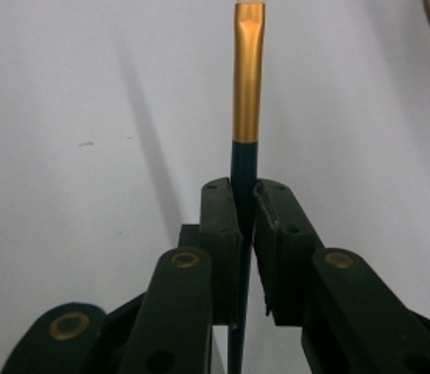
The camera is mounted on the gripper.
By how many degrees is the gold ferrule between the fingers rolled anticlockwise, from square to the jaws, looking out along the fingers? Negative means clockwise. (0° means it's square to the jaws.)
-1
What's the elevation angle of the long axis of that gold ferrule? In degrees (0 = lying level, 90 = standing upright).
23 degrees
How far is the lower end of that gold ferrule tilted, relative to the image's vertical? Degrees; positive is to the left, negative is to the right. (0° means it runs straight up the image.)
2
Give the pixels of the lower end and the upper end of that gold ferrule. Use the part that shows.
[245, 142] and [251, 3]
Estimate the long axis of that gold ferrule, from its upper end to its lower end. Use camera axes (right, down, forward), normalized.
[-0.02, 0.95, 0.30]
